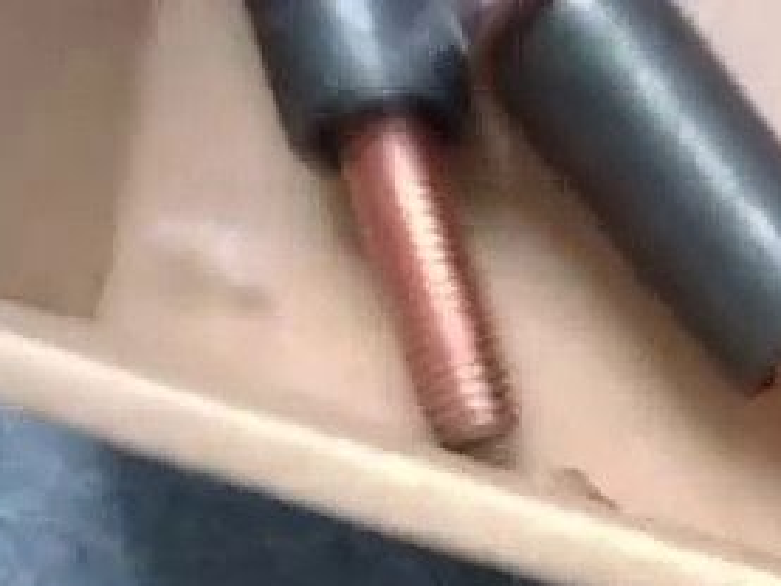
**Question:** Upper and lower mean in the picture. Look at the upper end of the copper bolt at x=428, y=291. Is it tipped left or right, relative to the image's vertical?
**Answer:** Left.

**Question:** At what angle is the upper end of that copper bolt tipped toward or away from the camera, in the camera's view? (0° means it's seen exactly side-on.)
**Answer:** 12 degrees away.

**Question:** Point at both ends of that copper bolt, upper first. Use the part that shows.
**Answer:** x=369, y=123 and x=483, y=445

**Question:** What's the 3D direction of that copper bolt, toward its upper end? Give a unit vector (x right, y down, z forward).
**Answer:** x=-0.30, y=-0.93, z=0.21

